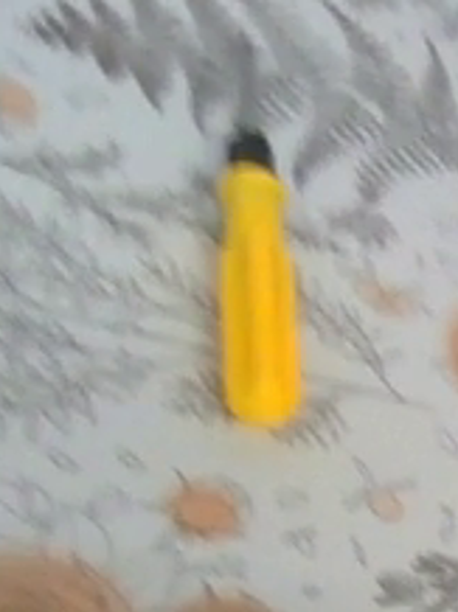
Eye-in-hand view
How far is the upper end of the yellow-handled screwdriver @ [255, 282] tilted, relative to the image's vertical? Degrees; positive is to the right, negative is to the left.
-4
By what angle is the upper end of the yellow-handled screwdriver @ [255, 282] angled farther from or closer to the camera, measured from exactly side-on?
42 degrees farther.
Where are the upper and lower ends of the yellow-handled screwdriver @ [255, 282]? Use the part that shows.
[245, 130] and [265, 425]
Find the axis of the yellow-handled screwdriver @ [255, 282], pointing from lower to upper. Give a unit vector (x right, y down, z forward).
(-0.01, -0.77, 0.64)
